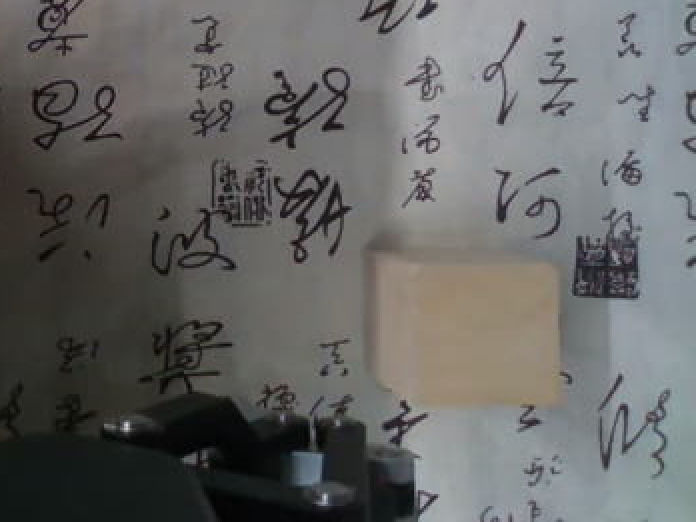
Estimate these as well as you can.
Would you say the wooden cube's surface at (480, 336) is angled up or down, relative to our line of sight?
down
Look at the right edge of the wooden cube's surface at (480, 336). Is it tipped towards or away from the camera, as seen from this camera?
away from the camera
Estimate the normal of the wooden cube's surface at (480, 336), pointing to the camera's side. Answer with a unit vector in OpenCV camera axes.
[0.28, 0.09, -0.95]
